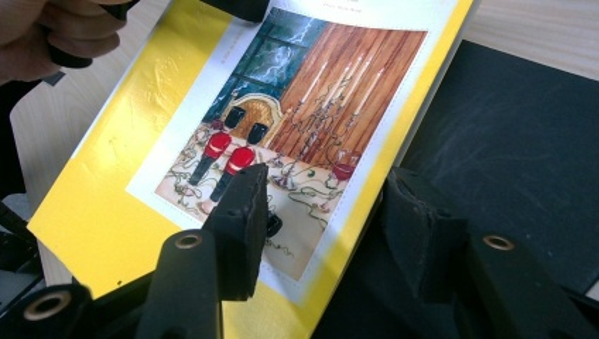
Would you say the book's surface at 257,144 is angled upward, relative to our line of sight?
Yes

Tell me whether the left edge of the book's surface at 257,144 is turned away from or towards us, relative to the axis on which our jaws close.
Away

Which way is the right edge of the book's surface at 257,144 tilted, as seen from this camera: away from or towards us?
Towards

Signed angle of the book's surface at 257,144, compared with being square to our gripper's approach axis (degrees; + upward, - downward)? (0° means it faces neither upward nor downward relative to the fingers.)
38

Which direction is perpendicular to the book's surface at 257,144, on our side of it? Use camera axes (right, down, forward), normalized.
(-0.32, -0.33, -0.89)

